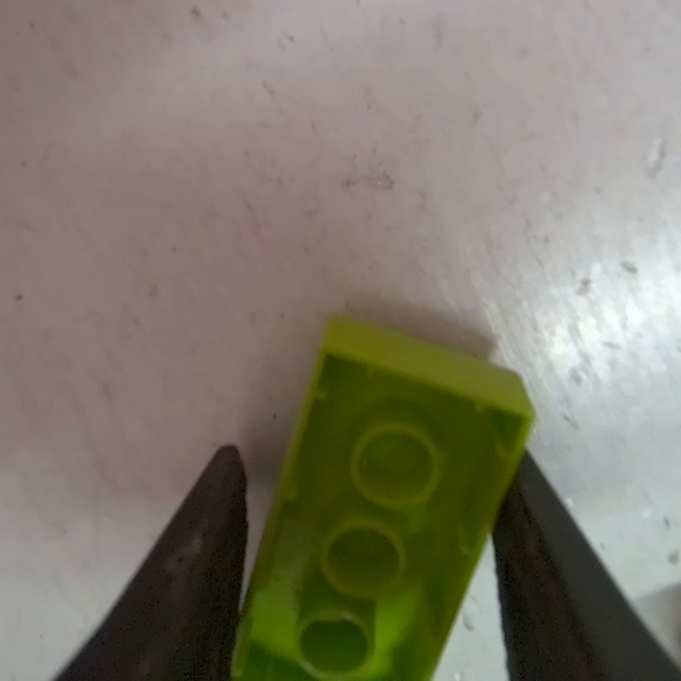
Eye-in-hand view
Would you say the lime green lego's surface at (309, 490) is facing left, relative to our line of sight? Yes
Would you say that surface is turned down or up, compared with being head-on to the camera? Down
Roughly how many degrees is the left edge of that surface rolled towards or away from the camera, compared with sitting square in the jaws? Away from the camera by 5°
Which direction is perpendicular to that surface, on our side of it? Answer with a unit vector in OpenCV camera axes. x=-0.10, y=0.43, z=-0.90
